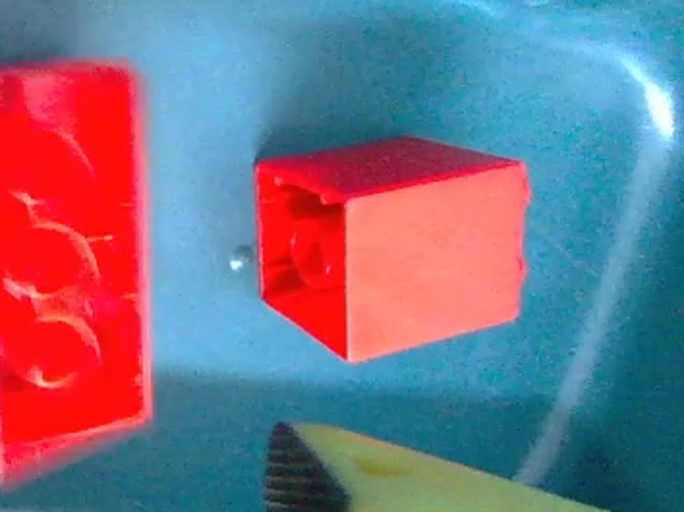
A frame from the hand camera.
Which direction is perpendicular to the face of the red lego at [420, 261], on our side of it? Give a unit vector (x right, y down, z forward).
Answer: (0.56, 0.28, -0.78)
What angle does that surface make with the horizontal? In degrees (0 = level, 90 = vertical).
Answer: 1 degree.
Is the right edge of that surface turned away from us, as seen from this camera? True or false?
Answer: True.
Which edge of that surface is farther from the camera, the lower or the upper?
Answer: Lower.
